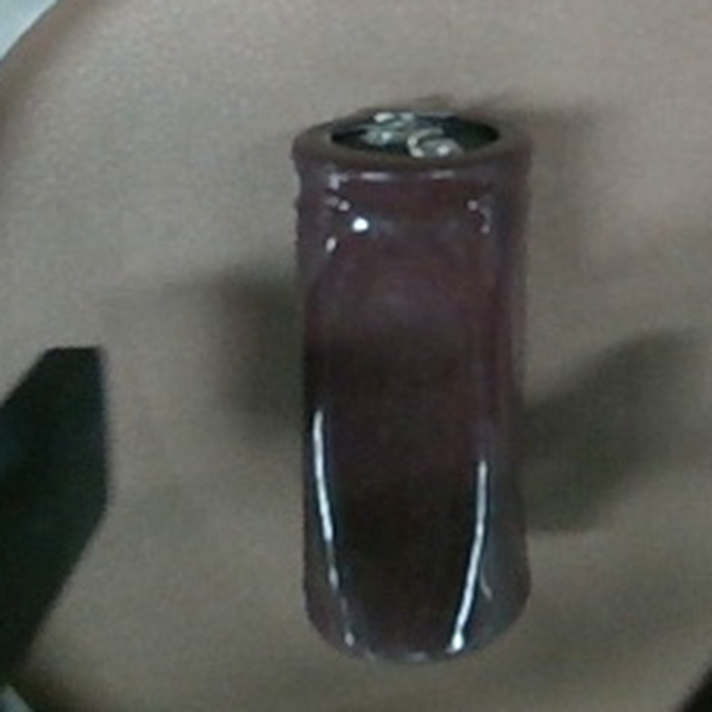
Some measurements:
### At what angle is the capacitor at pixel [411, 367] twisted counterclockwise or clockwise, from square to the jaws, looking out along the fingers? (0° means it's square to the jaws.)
clockwise by 1 deg

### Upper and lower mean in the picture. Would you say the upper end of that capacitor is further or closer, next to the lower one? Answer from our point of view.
closer

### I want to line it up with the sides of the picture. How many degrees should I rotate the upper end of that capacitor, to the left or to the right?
0 deg

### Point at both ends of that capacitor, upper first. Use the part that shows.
[411, 108] and [412, 660]

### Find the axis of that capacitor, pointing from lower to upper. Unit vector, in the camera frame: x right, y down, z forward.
(-0.02, -0.93, -0.36)

